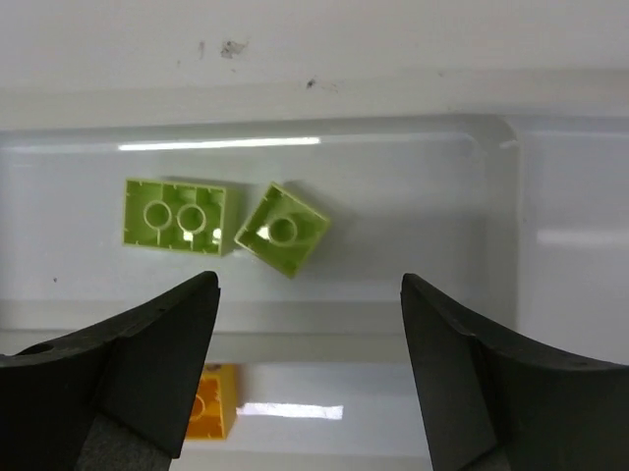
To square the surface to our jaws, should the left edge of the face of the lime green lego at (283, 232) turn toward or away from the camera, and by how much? turn it toward the camera by 5 degrees
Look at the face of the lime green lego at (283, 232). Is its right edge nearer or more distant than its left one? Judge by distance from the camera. nearer
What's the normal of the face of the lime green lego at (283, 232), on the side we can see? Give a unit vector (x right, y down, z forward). x=-0.12, y=0.01, z=-0.99
